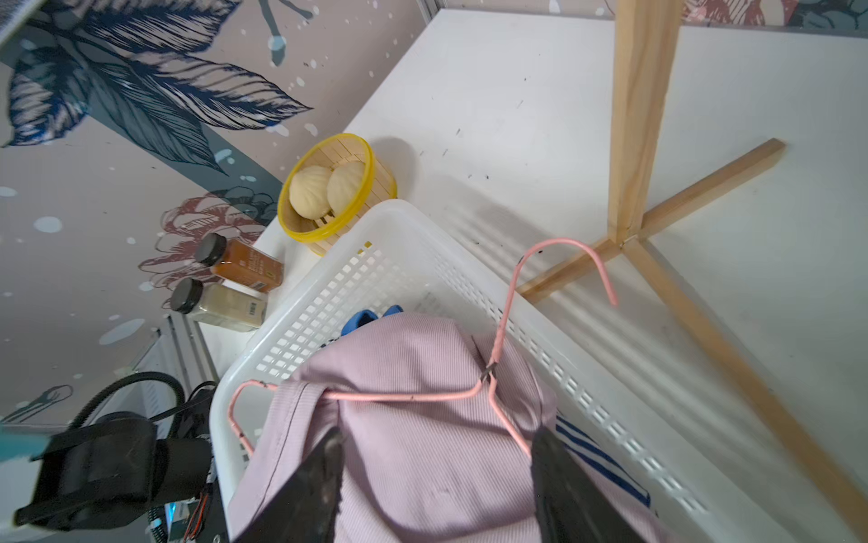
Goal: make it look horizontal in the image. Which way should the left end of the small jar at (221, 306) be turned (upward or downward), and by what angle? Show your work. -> Ends: left (173, 292); right (264, 319)
Result: Turn it down by 17 deg
